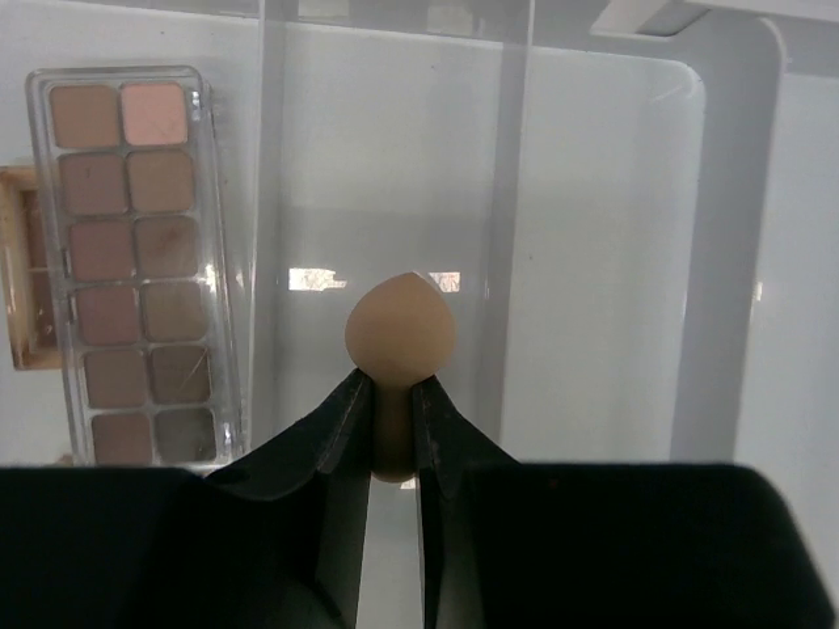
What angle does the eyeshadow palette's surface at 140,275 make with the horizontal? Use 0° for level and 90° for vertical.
5°
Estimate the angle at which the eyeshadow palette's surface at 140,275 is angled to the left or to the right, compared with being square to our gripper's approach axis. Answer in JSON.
{"direction": "right", "degrees": 1}
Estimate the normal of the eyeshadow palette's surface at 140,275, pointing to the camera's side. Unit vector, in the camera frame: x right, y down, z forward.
(0.01, 0.07, -1.00)
